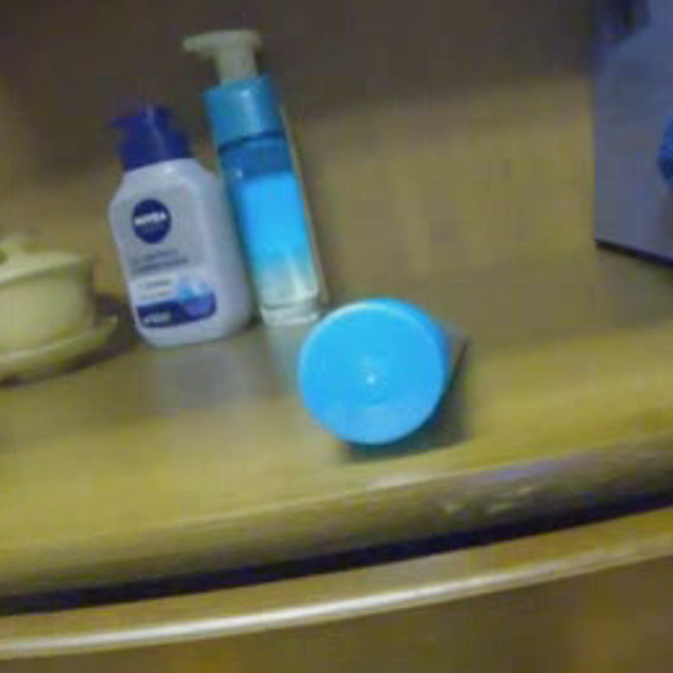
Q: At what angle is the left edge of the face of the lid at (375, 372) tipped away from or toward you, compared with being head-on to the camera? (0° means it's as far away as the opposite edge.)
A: 6° away.
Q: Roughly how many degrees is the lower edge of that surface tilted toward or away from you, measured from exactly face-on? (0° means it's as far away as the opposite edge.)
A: 5° away.
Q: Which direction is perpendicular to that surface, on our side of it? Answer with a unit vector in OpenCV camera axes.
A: x=-0.15, y=0.04, z=-0.99
